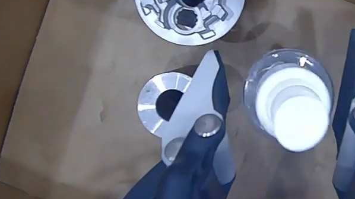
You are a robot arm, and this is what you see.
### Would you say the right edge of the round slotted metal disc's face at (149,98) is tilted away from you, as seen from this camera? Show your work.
Normal (right, down, forward): (-0.36, 0.14, -0.92)
Result: nope

